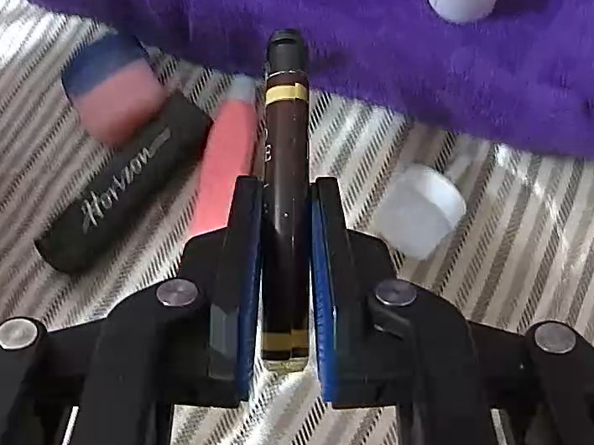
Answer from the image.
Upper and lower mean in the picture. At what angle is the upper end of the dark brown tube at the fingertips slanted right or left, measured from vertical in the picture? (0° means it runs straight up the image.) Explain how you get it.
Ends: upper 288,30; lower 284,371
Result: 1° right.

